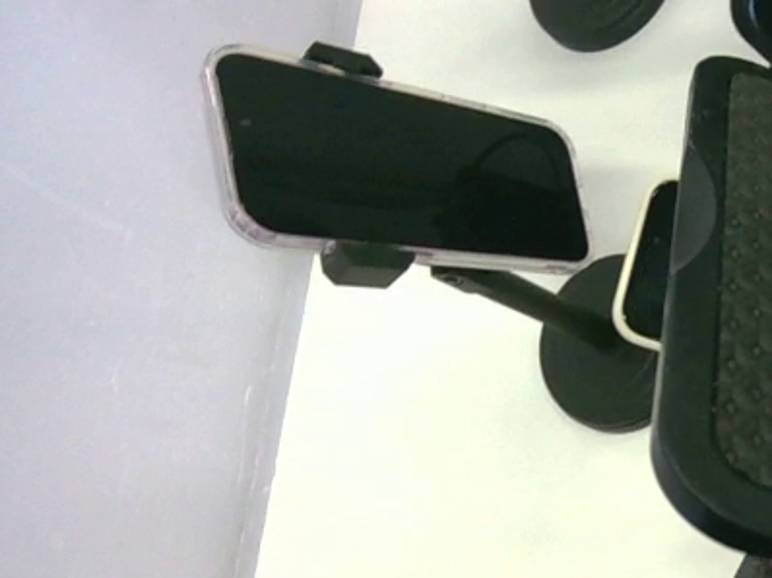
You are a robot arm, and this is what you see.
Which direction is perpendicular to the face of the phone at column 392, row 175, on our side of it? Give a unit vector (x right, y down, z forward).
[0.38, -0.34, -0.86]
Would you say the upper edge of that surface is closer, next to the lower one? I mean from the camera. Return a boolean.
false
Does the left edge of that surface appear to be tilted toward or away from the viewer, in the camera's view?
toward the viewer
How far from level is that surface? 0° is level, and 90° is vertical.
69 deg
